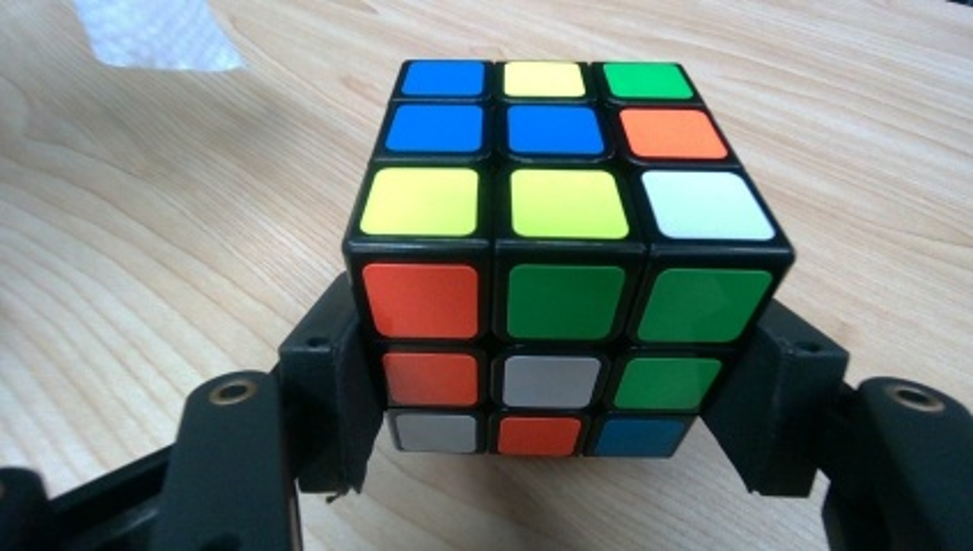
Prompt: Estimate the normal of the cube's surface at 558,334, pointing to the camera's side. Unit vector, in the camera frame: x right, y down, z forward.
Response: x=-0.01, y=0.69, z=-0.72

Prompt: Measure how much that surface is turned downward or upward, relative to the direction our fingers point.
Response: Downward by 26°.

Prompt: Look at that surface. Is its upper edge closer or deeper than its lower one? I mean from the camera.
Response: Closer.

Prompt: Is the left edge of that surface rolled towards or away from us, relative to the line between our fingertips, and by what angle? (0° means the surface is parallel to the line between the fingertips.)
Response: Away from us by 1°.

